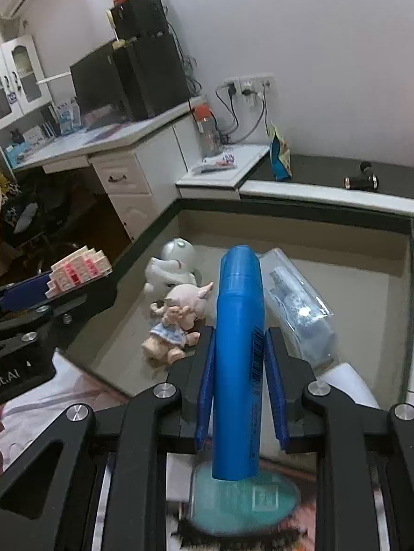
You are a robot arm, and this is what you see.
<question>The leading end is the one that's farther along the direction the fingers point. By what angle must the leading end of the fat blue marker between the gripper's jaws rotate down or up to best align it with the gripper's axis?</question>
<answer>Turn it 43 degrees down</answer>
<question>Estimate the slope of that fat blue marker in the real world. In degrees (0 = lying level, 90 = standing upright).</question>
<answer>14 degrees</answer>
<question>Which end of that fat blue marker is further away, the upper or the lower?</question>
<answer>The upper end</answer>
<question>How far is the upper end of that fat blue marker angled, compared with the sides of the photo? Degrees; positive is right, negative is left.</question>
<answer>2</answer>
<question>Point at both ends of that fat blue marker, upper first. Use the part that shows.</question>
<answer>(242,245) and (234,480)</answer>
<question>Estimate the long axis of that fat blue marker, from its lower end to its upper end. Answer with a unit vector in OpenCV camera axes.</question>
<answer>x=0.09, y=-0.87, z=0.49</answer>
